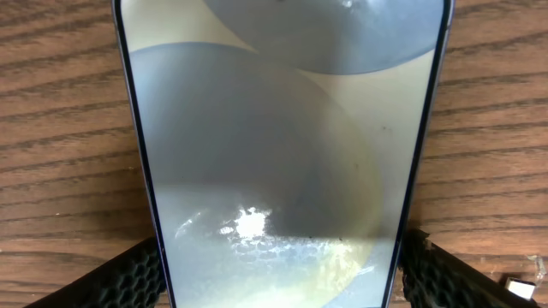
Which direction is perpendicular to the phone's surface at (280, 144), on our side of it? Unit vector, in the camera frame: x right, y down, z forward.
x=-0.02, y=0.37, z=-0.93
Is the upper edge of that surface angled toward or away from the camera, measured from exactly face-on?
Toward
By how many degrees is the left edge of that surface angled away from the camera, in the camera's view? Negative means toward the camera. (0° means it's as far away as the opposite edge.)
0
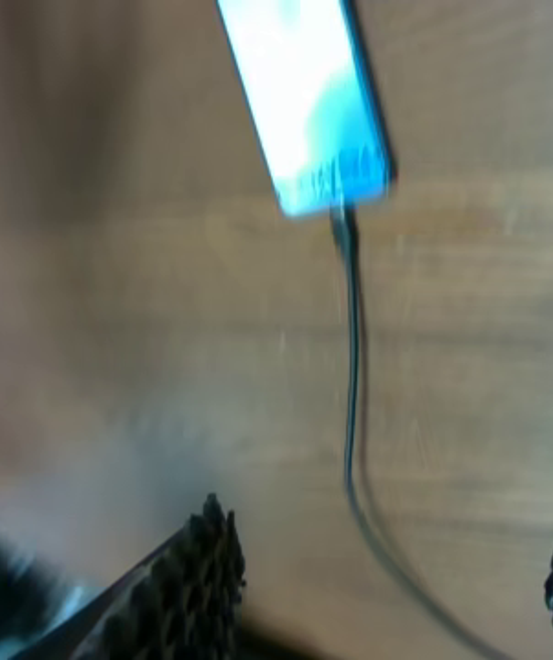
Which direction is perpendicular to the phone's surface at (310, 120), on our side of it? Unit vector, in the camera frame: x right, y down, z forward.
x=-0.69, y=0.36, z=-0.63
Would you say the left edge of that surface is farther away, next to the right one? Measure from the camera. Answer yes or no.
Yes
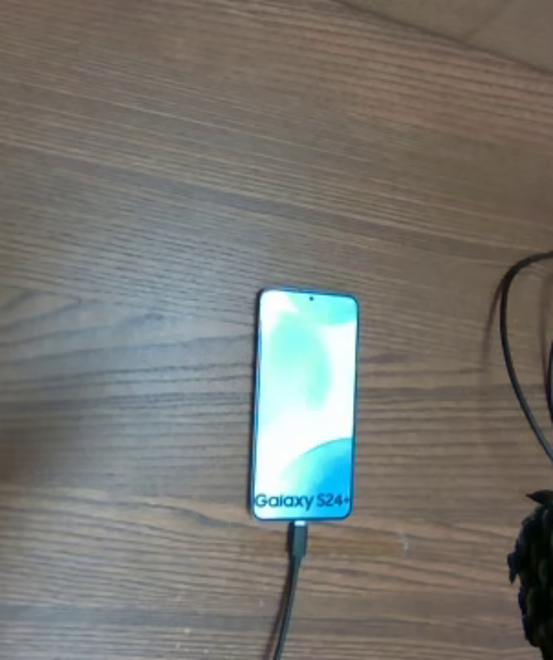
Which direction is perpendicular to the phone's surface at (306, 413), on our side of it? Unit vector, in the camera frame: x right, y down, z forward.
x=0.37, y=-0.05, z=-0.93
